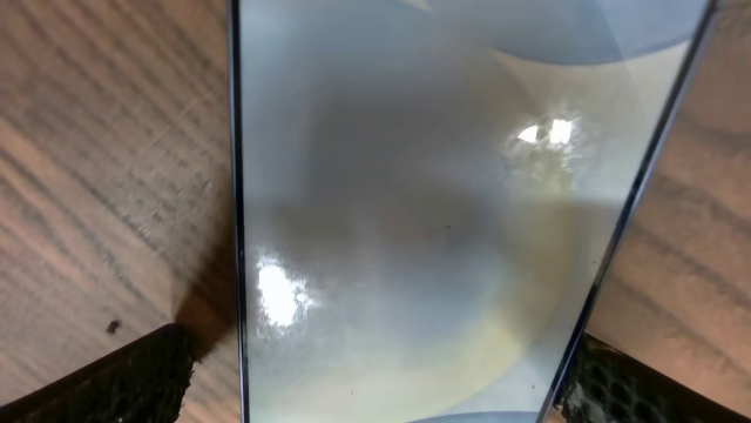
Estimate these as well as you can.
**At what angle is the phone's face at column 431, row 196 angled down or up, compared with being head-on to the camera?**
21 degrees down

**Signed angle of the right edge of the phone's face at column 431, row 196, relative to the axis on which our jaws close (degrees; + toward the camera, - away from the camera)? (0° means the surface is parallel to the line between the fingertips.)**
1

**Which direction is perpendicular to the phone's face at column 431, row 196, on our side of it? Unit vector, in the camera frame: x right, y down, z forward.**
[-0.03, 0.39, -0.92]

